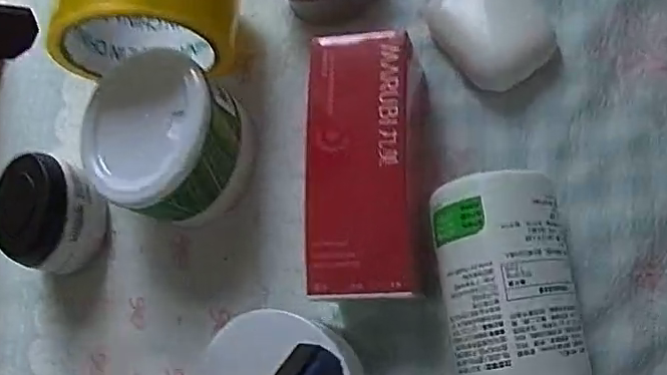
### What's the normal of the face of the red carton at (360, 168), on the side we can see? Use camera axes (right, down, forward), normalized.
(-0.30, -0.19, -0.94)

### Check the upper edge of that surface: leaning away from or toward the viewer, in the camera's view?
Away from the viewer.

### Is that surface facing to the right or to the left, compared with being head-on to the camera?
To the left.

